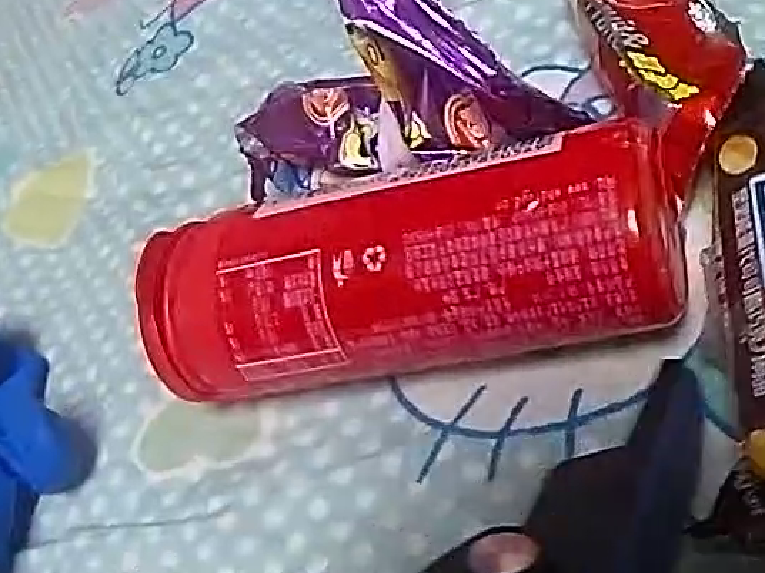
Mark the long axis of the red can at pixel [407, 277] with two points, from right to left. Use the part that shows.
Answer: [682, 226] and [139, 326]
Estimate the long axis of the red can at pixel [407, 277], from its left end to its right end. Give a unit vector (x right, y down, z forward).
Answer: (0.88, -0.17, -0.44)
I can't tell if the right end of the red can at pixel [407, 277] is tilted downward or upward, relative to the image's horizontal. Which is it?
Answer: up
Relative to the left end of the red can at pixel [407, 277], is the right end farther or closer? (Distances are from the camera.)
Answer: closer
